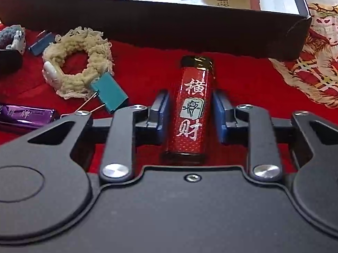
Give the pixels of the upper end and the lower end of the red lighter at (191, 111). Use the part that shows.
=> (199, 56) and (183, 165)
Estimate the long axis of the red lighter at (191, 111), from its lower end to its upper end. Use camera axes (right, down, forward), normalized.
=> [0.18, -0.87, 0.46]
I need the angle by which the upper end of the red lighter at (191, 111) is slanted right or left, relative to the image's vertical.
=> Right by 8°.
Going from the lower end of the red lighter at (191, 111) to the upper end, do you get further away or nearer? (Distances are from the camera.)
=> Further away.
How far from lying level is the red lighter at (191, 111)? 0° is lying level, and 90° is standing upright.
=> 4°.
